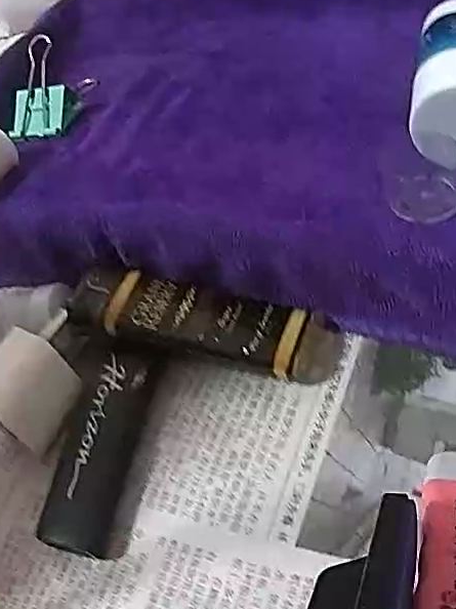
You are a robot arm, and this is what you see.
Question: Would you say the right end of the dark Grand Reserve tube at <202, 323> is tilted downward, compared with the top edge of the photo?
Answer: yes

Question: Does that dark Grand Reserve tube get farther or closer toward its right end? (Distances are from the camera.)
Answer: closer

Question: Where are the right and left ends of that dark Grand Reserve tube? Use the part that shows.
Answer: <336, 351> and <70, 294>

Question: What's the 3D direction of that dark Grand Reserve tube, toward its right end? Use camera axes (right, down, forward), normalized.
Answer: x=0.93, y=0.19, z=-0.31

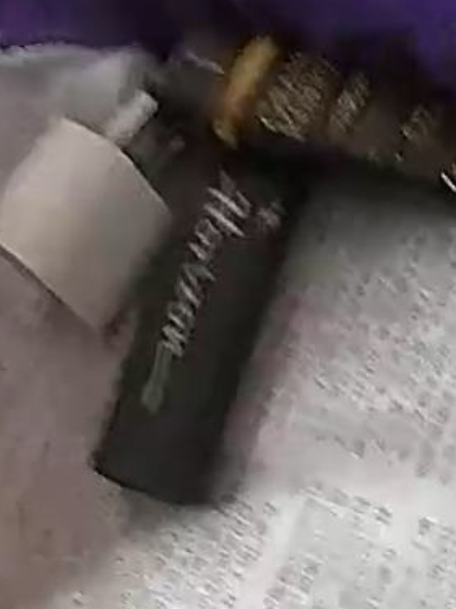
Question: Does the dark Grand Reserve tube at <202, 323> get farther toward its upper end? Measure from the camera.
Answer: yes

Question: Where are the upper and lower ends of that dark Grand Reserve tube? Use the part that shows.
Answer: <260, 148> and <154, 499>

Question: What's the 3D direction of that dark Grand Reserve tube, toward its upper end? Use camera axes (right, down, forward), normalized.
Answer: x=0.30, y=-0.90, z=0.31

